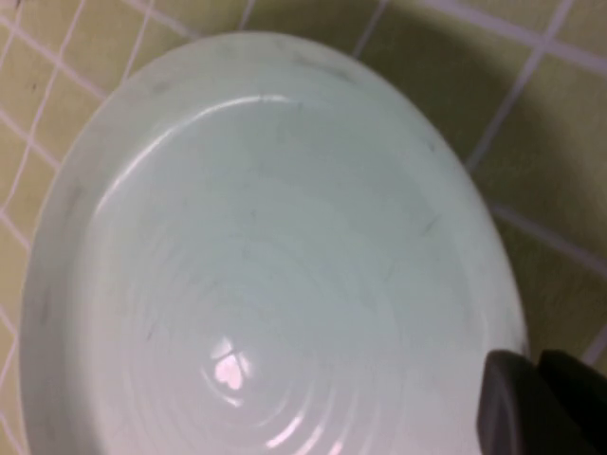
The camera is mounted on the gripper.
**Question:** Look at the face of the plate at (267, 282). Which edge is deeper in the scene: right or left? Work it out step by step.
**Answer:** Normal (right, down, forward): x=-0.52, y=-0.02, z=-0.85
Result: The left edge.

